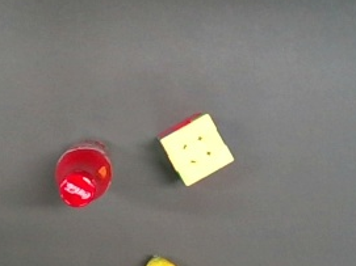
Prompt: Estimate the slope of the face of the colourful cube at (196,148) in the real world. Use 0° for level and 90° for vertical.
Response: 2 degrees

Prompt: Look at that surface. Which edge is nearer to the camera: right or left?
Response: left

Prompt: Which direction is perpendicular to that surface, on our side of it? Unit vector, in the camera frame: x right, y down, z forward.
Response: (0.16, 0.04, -0.99)

